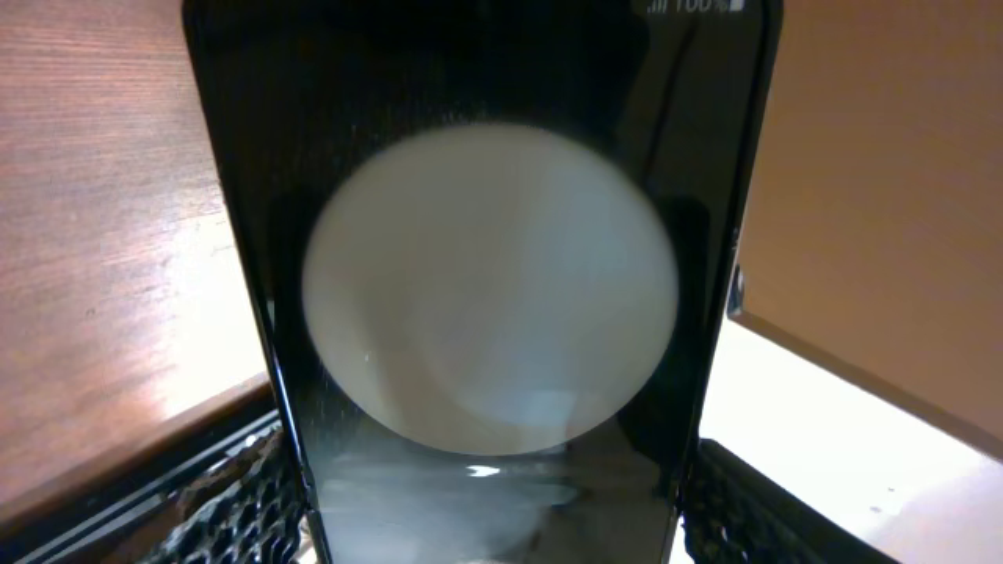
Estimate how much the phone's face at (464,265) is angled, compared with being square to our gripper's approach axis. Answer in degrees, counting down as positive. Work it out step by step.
Normal (right, down, forward): [0.03, 0.38, -0.92]
Fingers: [0.01, -0.44, 0.90]
Result: -4
